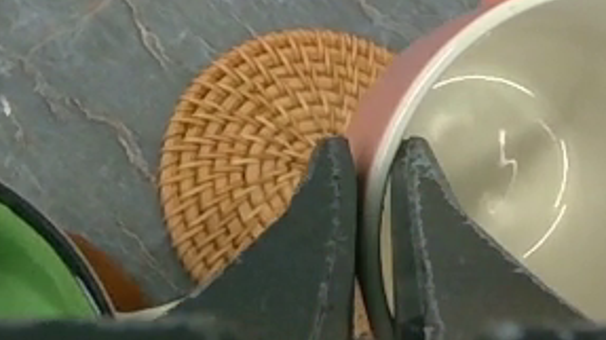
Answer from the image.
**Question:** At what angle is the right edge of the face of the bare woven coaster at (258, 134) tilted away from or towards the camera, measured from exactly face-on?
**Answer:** away by 8°

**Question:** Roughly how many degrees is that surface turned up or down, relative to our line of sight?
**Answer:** up by 15°

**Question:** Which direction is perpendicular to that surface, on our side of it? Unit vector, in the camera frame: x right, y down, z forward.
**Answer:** (0.18, -0.23, -0.96)

